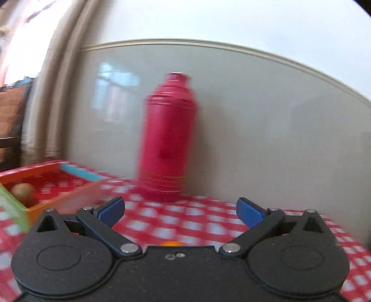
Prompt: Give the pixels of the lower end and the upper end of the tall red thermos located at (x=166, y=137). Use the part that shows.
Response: (x=158, y=202) and (x=176, y=71)

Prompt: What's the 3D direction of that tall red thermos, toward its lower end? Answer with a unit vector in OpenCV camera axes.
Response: x=-0.14, y=0.99, z=0.09

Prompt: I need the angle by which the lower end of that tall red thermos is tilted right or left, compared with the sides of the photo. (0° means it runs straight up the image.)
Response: 8° left.

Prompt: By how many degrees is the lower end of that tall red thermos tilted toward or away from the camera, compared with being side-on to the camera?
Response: 1° away.

